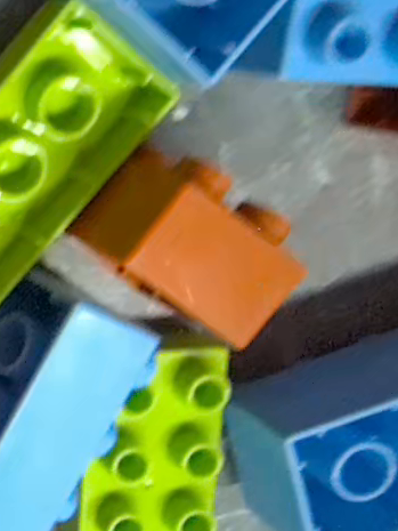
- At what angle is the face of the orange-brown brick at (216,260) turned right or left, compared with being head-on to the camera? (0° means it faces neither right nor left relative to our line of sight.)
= Right by 38°
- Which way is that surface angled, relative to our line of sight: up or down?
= Down
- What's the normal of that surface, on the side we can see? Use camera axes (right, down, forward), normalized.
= [0.57, 0.30, -0.76]
